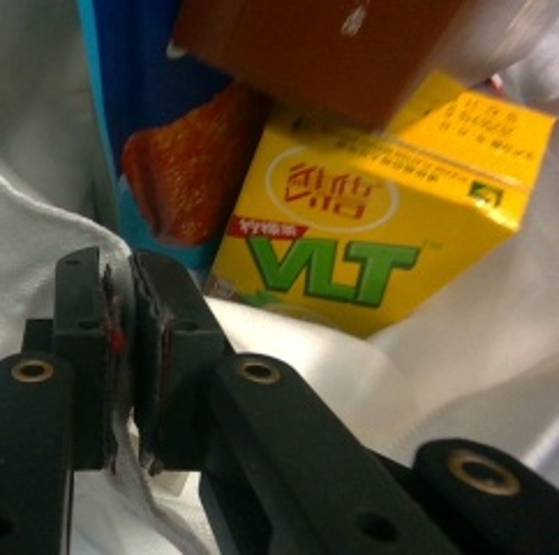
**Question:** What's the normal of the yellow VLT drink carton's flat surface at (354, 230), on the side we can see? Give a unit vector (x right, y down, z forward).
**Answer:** (-0.34, 0.76, -0.56)

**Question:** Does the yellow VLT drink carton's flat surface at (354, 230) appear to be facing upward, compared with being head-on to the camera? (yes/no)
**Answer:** No

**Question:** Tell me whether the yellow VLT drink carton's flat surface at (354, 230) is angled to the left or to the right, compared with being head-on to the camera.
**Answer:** Left

